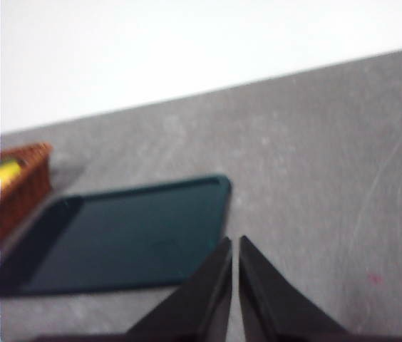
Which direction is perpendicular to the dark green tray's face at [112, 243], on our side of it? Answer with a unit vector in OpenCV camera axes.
x=-0.30, y=-0.82, z=-0.50

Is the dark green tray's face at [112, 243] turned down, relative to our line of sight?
No

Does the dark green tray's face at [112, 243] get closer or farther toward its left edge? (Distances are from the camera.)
Farther

